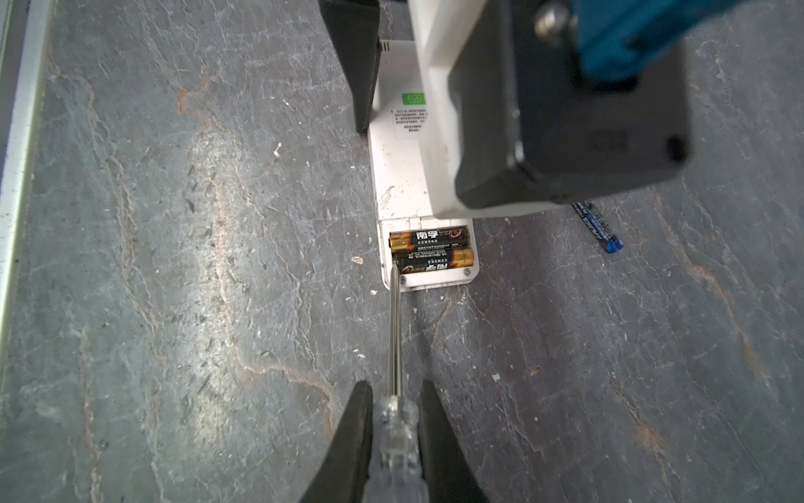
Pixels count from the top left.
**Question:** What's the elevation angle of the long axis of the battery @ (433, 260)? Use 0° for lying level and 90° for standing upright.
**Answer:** 5 degrees

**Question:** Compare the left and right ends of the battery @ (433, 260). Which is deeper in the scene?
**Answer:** the right end

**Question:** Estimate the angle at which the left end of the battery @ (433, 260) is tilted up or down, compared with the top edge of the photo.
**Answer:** down by 7 degrees

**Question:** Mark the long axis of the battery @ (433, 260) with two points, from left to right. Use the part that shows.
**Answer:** (394, 265) and (473, 256)

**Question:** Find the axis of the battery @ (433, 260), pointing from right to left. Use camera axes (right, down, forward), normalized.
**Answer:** [-0.99, 0.10, -0.12]

